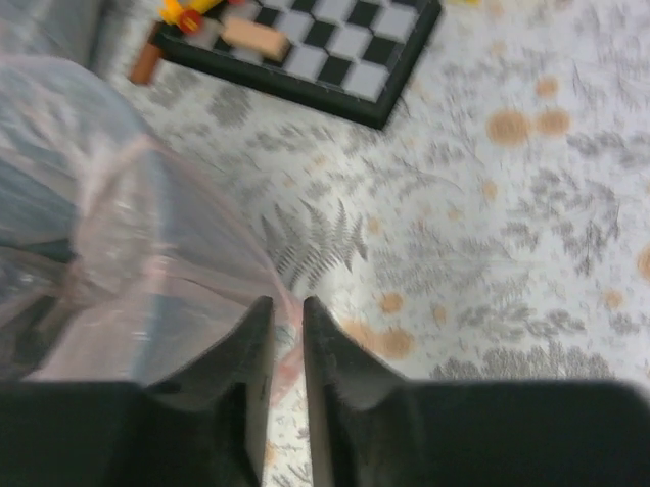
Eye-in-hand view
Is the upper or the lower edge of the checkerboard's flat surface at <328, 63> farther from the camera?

upper

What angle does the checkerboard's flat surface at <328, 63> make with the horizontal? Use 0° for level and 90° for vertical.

1 degree

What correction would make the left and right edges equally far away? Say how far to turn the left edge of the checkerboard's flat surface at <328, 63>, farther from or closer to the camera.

turn it closer to the camera by 15 degrees

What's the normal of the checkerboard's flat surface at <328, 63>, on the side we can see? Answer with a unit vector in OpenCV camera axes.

(-0.21, -0.21, -0.95)

